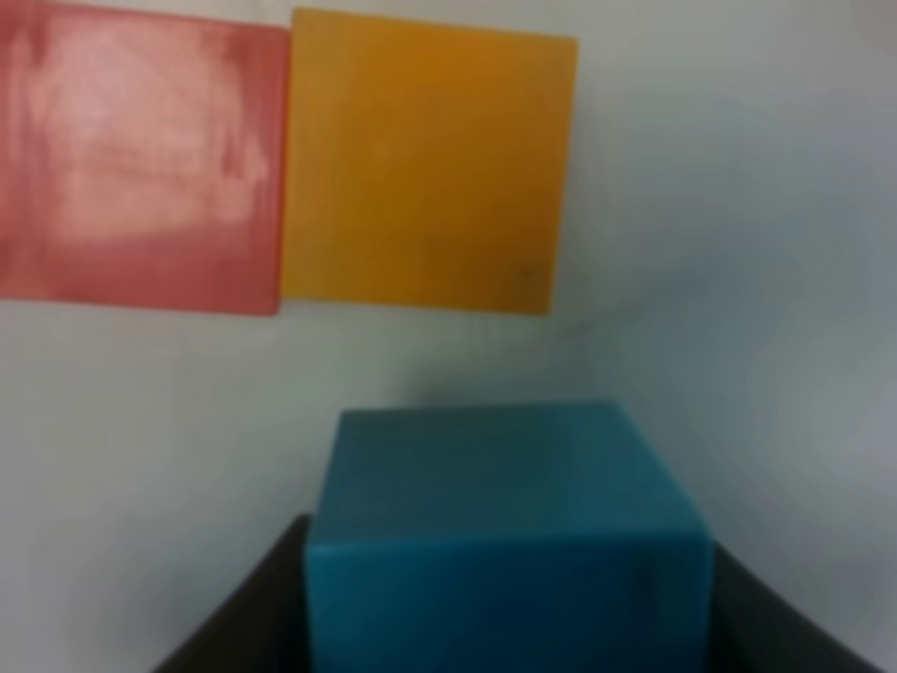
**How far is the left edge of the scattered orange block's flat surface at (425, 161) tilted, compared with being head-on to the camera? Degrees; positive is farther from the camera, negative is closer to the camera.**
-6

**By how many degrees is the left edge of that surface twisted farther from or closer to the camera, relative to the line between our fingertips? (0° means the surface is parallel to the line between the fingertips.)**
closer to the camera by 6 deg

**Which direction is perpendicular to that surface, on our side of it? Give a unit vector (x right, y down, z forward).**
(0.13, 0.20, -0.97)

